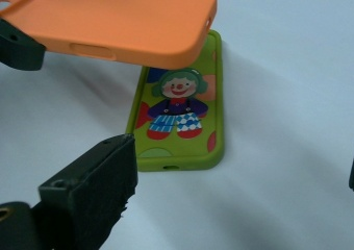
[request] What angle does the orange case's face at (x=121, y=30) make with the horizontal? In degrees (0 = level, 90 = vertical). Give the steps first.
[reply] Normal (right, down, forward): [-0.15, -0.58, -0.80]
Up: [-0.24, -0.55, -0.80]
Result: 5°
